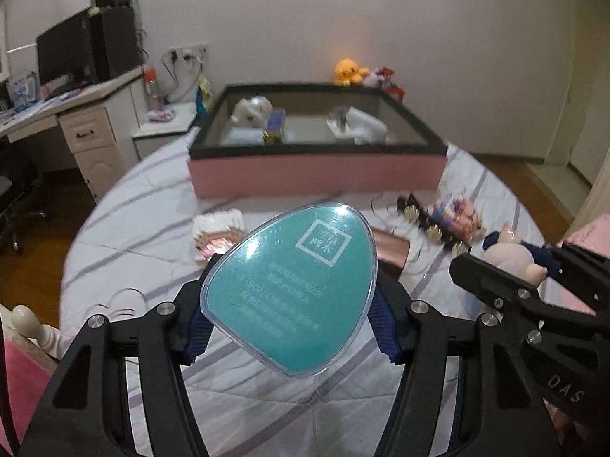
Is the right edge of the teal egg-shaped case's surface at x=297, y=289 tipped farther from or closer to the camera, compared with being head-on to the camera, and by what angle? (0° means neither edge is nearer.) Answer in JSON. {"direction": "farther", "degrees": 2}
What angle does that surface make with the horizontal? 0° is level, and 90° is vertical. 10°.
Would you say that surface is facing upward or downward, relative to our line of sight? Up.
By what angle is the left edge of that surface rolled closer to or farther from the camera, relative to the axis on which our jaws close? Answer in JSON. {"direction": "none", "degrees": 0}
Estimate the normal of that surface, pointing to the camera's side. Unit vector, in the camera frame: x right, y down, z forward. x=0.06, y=-0.55, z=-0.83
